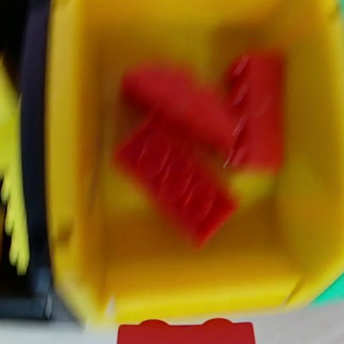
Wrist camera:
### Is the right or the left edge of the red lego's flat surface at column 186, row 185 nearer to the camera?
Left.

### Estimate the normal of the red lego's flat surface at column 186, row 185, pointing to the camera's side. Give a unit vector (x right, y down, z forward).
[0.16, -0.02, -0.99]

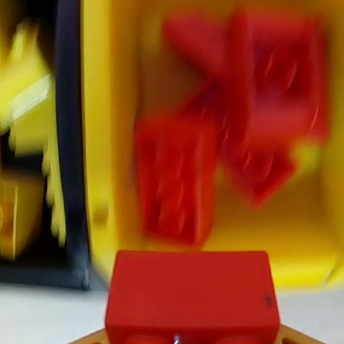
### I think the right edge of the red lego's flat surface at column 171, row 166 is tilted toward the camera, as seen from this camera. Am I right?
Yes.

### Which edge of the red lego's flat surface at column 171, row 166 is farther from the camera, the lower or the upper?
Lower.

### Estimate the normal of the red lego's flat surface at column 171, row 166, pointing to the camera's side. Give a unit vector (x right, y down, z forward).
[-0.23, 0.39, -0.89]

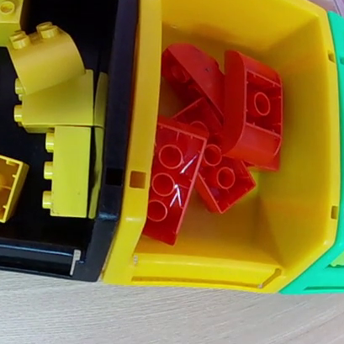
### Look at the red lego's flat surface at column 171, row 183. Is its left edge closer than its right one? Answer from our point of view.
No.

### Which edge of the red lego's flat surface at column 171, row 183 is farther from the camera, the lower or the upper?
Lower.

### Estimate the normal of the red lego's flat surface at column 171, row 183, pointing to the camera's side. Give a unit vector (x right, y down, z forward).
[-0.15, 0.25, -0.96]

